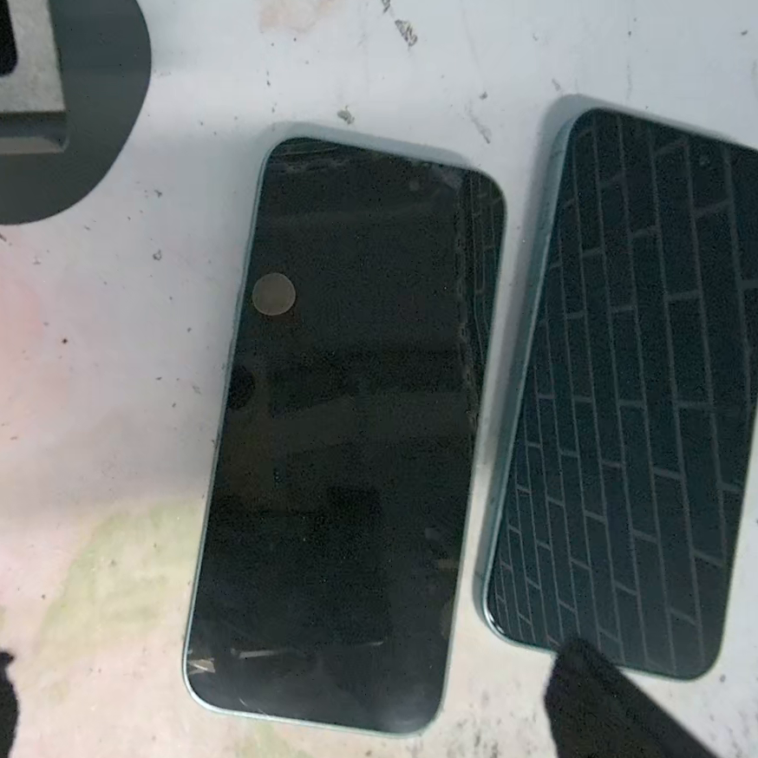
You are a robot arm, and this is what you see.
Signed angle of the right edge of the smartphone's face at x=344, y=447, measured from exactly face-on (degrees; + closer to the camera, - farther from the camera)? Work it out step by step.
Normal (right, down, forward): x=0.25, y=0.00, z=-0.97
Result: -11
